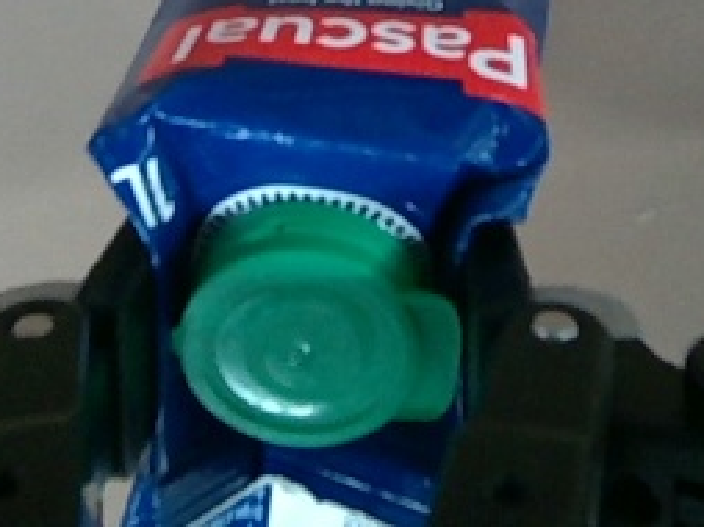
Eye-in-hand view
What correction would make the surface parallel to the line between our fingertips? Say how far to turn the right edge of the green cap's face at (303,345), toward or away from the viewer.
Turn it away from the viewer by 3 deg

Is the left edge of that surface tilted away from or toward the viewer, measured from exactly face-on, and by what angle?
Away from the viewer by 8 deg

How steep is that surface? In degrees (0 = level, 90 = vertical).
1 deg

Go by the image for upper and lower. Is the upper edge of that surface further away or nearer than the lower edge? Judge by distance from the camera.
Nearer

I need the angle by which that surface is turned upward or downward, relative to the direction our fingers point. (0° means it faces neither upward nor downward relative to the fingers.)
Downward by 5 deg

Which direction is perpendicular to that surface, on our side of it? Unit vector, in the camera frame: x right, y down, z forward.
x=-0.08, y=0.50, z=-0.86

